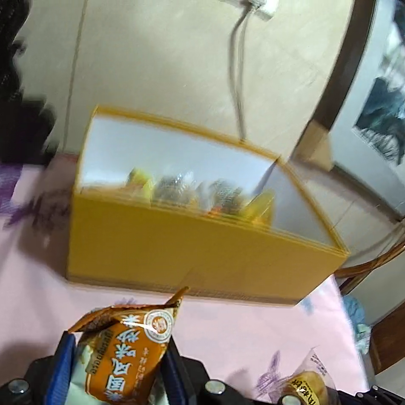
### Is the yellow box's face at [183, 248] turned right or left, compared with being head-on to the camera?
Right

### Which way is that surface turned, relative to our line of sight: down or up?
Down

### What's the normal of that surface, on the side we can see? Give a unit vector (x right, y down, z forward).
[0.21, 0.62, -0.76]

